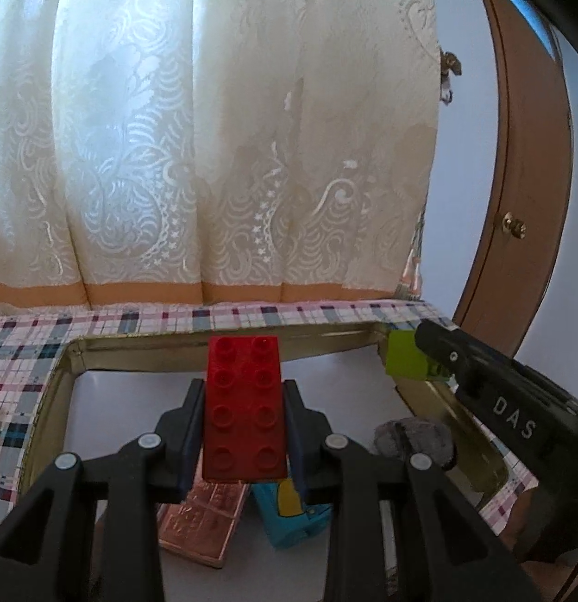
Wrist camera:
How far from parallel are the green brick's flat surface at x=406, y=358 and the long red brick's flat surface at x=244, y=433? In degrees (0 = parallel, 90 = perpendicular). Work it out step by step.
Normal (right, down, forward): [-0.86, -0.09, -0.50]
Other normal: [0.12, -0.62, -0.77]
Result: 70°
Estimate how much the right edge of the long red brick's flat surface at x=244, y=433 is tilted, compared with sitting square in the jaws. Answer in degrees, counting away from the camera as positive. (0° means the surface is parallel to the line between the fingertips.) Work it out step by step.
Normal (right, down, forward): [0.12, -0.62, -0.77]
Line between the fingertips: [0.98, 0.01, 0.17]
Result: -1
